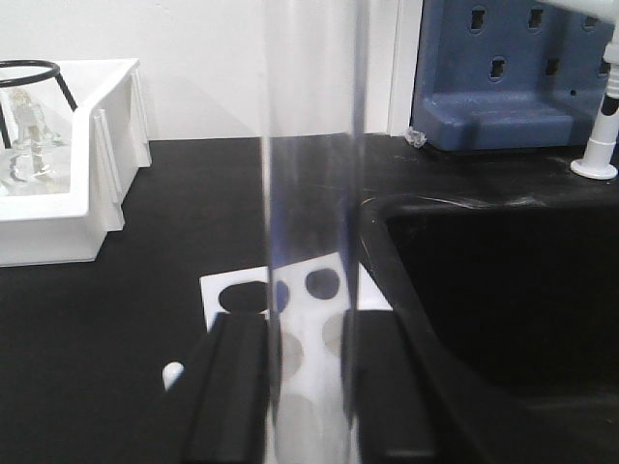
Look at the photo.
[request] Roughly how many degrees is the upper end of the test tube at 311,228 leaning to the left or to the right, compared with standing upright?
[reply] 1° to the right
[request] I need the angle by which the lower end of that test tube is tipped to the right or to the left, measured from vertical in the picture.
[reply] 1° to the left
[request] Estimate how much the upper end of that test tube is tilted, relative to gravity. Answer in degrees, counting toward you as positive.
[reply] -15
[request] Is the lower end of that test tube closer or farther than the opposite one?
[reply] farther
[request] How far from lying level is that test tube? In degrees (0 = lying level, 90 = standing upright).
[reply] 75°
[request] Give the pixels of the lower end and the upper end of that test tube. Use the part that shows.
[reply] 308,463 and 314,0
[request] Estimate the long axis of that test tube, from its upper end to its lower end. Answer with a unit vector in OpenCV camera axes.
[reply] x=-0.01, y=0.96, z=0.28
